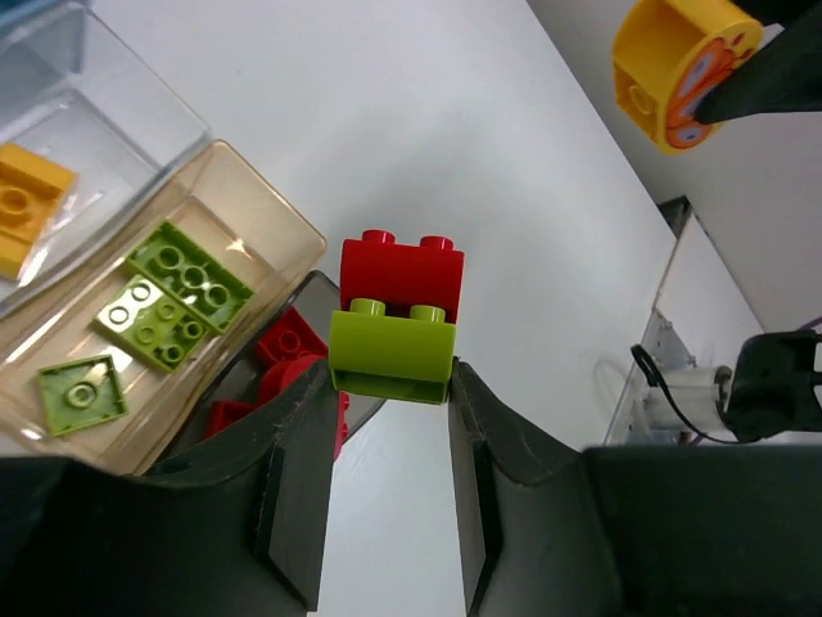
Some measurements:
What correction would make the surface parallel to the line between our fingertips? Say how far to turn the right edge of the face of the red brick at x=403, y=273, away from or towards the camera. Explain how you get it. Normal (right, down, forward): (-0.13, 0.16, -0.98)
Line between the fingertips: (1.00, -0.01, -0.01)
Result: turn it 7 degrees away from the camera
